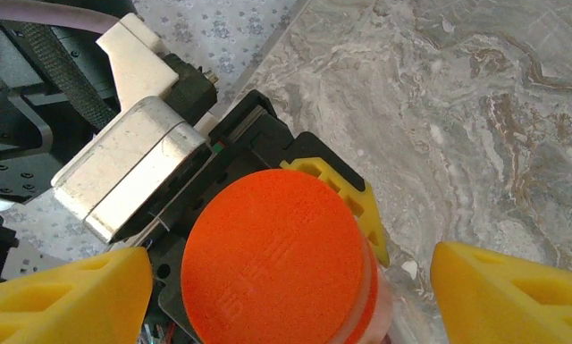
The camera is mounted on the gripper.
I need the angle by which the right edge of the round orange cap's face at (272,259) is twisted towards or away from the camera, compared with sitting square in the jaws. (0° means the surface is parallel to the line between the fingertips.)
towards the camera by 13°
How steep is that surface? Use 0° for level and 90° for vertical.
23°
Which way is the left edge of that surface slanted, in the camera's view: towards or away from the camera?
away from the camera
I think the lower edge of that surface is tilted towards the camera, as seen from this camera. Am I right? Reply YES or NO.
YES
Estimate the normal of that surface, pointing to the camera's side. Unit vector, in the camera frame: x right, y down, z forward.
(-0.24, -0.39, -0.89)
